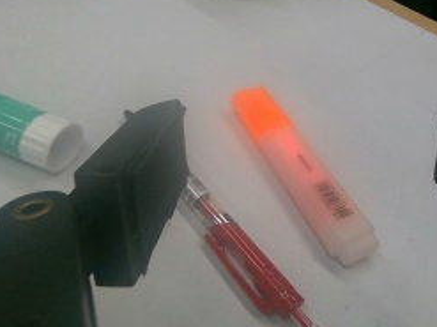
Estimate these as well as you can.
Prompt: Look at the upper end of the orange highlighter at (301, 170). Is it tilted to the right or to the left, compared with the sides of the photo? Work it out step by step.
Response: Ends: upper (243, 87); lower (363, 259)
Result: left

